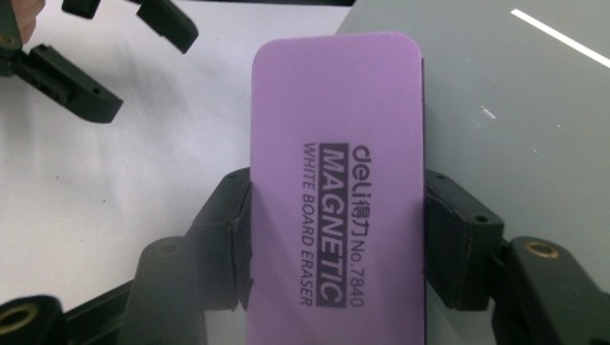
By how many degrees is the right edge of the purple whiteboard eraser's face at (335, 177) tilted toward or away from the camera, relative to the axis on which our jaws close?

9° toward the camera

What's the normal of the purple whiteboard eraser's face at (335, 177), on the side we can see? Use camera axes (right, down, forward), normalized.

x=-0.14, y=0.01, z=-0.99

